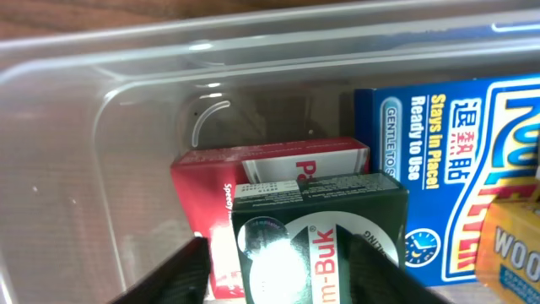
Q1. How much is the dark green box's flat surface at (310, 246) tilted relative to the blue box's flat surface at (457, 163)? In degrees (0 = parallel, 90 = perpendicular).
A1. 1 deg

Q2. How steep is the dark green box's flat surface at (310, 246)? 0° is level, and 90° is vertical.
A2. 1 deg

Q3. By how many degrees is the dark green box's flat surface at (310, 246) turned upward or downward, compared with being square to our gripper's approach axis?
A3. up by 14 deg

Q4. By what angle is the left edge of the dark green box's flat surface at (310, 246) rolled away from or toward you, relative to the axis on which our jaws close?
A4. toward by 1 deg

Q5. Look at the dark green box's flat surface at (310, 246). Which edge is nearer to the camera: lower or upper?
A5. upper

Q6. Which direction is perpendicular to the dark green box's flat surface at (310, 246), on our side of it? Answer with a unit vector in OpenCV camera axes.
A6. (0.00, 0.22, -0.98)

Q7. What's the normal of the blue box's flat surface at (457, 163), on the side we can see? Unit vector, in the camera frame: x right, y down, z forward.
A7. (0.01, 0.23, -0.97)

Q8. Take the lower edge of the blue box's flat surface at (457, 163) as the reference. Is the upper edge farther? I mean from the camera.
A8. no

